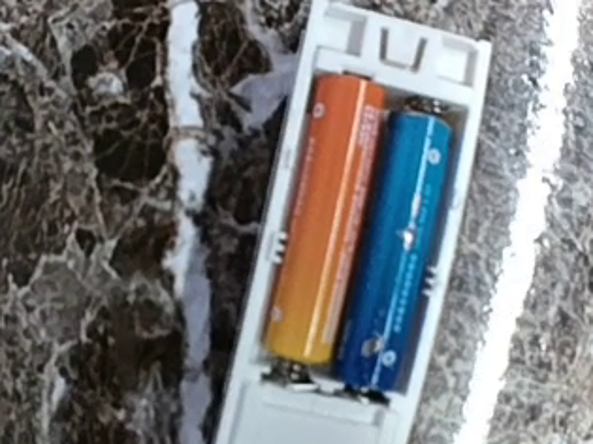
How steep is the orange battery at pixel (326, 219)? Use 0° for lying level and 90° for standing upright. 0 degrees.
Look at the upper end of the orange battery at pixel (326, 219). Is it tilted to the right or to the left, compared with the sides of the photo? To the right.
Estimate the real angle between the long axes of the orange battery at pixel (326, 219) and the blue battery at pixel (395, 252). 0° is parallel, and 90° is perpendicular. 1 degree.
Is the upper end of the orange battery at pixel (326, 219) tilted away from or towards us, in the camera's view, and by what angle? 2 degrees away from us.
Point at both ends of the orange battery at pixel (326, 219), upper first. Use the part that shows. (354, 76) and (296, 362)
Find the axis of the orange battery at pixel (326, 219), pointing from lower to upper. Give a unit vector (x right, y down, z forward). [0.20, -0.98, 0.02]
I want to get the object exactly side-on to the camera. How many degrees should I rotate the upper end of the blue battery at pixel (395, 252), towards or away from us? Turn it 1 degree towards us.
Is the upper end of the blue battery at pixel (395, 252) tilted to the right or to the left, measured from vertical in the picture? To the right.
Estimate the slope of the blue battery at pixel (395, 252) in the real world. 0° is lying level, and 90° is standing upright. 1 degree.
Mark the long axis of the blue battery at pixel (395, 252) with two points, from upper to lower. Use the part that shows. (422, 114) and (363, 389)
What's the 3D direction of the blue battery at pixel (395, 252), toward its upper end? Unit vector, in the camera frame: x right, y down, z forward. [0.21, -0.98, 0.04]
